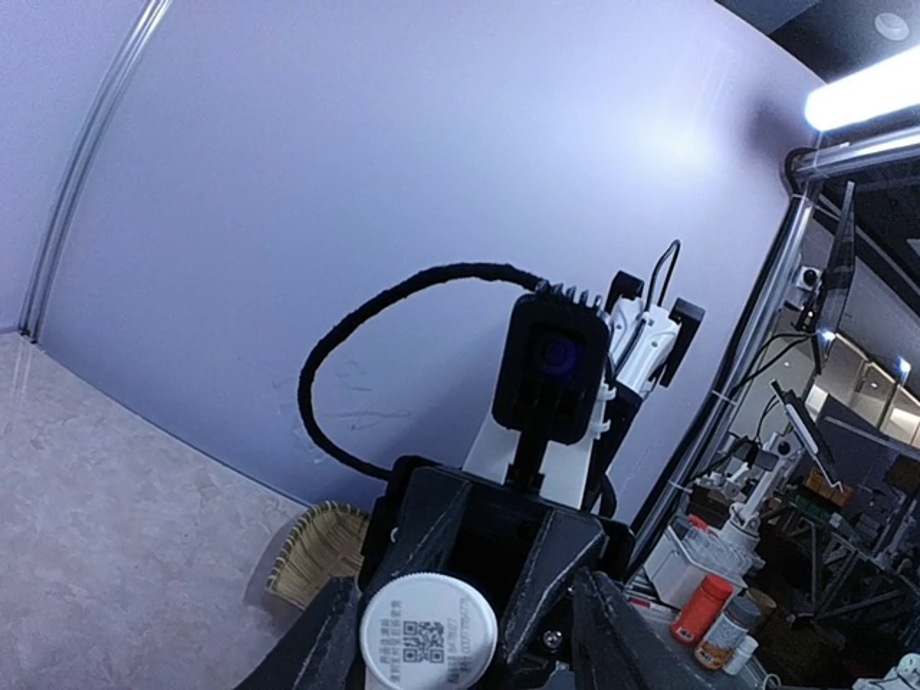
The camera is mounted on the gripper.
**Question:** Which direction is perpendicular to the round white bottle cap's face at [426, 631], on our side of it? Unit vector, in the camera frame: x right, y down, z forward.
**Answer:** (-0.02, -0.54, -0.84)

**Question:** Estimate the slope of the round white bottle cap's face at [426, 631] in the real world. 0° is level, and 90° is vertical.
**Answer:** 55°.

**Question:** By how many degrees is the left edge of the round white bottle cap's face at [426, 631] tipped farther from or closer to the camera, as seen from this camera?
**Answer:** 5° farther.

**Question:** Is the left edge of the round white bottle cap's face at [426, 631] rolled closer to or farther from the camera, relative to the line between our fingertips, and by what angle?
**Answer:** 0°.

